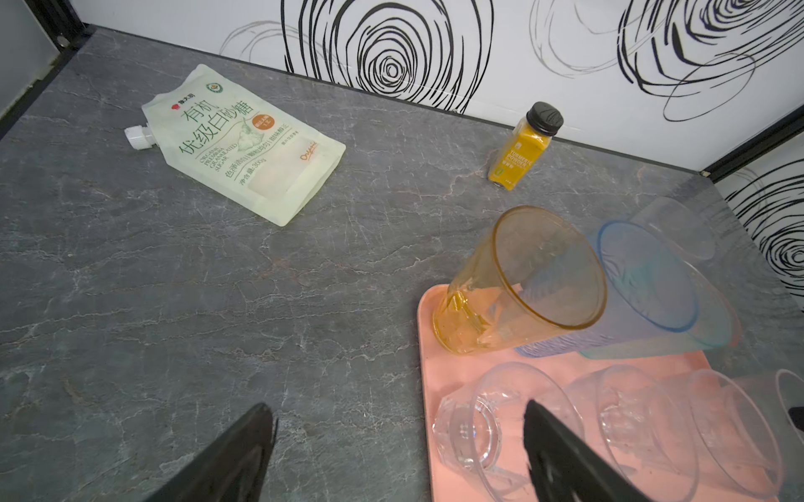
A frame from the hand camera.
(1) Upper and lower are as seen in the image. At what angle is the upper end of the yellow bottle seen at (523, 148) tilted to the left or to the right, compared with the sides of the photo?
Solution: 36 deg right
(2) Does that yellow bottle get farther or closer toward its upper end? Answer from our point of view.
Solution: closer
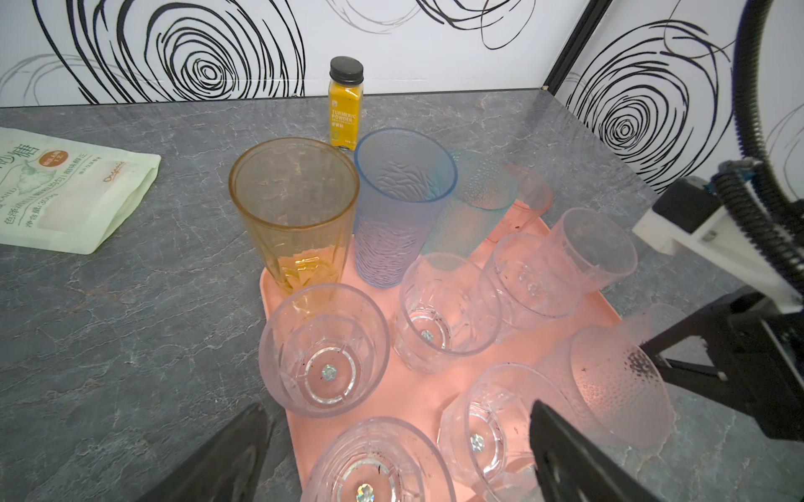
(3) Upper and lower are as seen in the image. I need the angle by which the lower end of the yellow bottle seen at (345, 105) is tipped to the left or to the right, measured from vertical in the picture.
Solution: 1 deg left
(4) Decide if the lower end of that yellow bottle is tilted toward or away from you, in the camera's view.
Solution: away
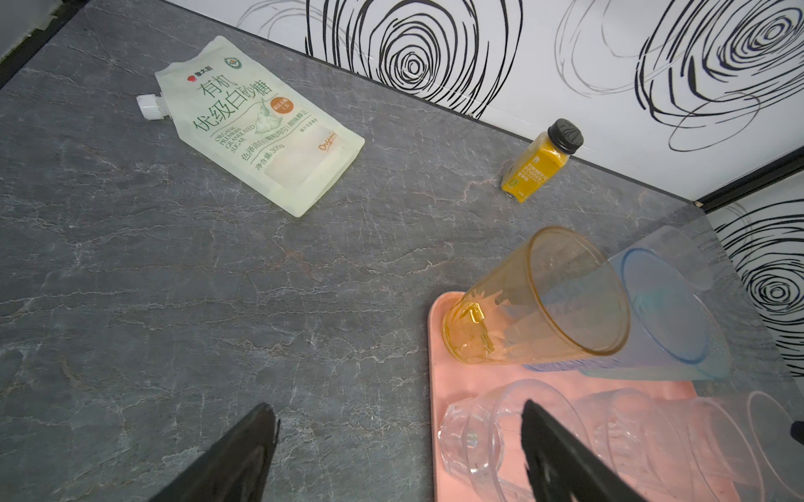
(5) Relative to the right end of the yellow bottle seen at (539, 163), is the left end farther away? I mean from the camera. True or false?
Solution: true
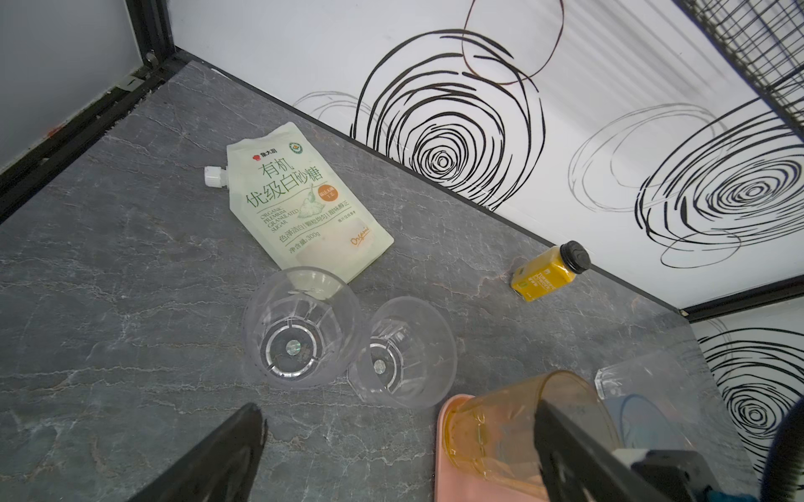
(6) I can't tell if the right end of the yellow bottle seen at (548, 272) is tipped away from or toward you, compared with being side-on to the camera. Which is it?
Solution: toward
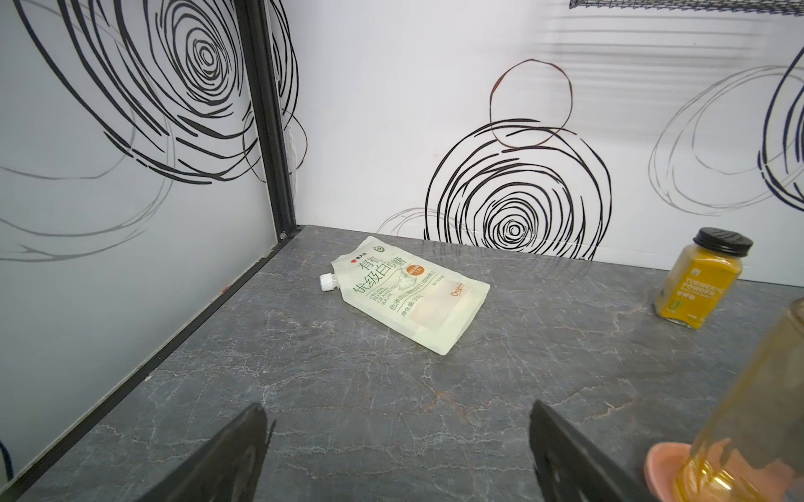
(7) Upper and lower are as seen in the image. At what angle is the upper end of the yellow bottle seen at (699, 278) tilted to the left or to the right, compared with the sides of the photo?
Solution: 29 deg right
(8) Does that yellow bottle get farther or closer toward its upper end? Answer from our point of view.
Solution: closer
